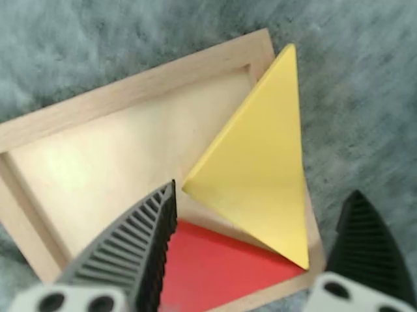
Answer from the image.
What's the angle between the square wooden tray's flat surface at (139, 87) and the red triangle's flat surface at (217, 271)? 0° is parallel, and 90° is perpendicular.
2 degrees
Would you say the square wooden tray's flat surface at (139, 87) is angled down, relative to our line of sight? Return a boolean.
true
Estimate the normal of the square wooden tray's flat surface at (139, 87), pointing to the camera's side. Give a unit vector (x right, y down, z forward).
(0.07, 0.40, -0.91)
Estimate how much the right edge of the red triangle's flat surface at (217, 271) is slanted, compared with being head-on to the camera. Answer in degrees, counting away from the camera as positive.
7
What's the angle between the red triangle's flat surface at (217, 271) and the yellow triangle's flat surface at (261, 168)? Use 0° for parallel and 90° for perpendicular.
2 degrees
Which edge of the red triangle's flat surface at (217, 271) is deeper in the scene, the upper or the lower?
lower
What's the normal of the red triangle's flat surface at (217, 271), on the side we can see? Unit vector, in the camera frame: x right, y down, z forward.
(0.07, 0.36, -0.93)
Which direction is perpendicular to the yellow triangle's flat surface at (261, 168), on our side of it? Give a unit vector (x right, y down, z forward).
(0.05, 0.40, -0.92)
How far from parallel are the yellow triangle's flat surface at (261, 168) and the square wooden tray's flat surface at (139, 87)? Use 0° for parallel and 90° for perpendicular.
1 degree
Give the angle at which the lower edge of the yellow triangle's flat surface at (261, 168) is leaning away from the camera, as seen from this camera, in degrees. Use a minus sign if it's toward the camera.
26
